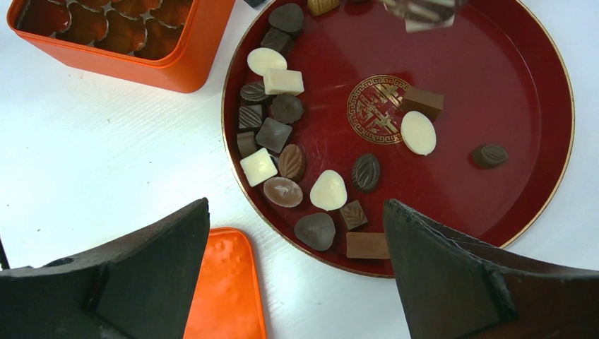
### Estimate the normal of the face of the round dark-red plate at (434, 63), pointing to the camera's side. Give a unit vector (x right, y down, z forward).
(-0.09, -0.20, -0.98)

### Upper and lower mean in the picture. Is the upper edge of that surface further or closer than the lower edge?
Further.

